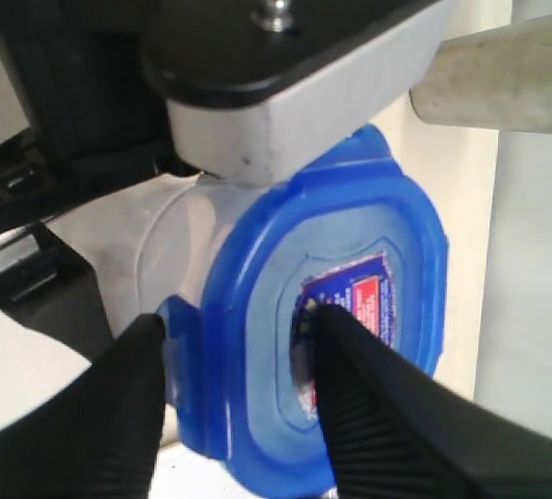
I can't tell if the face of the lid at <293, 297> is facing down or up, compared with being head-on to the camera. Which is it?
Down
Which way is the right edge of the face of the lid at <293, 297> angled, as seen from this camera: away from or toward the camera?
Away
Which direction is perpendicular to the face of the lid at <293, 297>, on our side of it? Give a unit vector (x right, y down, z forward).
[0.69, 0.22, -0.69]
